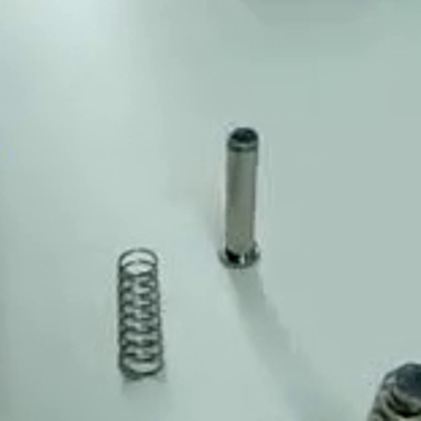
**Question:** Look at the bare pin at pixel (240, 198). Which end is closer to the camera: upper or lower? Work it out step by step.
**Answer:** Ends: upper (242, 129); lower (239, 267)
Axis, lower to upper (right, down, forward): [-0.02, -0.75, -0.66]
Result: upper

